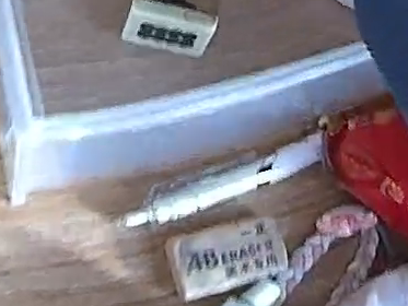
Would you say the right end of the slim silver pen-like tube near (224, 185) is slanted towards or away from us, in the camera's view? Away
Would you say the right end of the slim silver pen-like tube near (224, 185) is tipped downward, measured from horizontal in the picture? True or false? False
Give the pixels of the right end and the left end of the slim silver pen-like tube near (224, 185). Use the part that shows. (328, 142) and (118, 221)
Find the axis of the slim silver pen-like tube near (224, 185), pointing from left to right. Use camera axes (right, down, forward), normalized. x=0.88, y=-0.32, z=0.35
